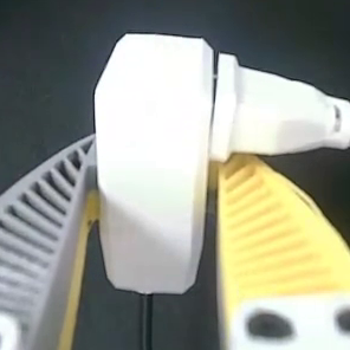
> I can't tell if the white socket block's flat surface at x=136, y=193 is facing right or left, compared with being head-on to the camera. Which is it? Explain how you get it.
Normal (right, down, forward): (-0.09, 0.60, -0.79)
Result: left
